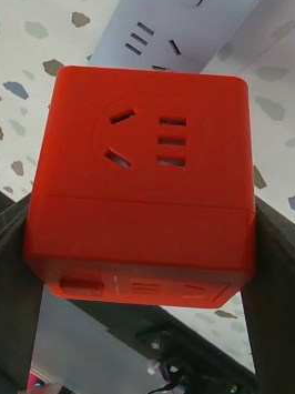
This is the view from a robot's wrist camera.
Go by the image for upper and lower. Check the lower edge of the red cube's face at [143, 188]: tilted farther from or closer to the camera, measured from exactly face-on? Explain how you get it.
Normal (right, down, forward): (0.04, -0.32, -0.95)
Result: closer
